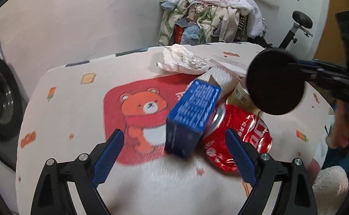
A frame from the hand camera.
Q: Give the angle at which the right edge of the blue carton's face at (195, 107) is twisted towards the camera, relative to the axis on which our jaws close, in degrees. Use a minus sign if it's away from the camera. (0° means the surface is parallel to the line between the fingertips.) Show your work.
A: Normal (right, down, forward): x=0.06, y=-0.68, z=-0.73
Line between the fingertips: x=1.00, y=0.00, z=0.02
Result: -2
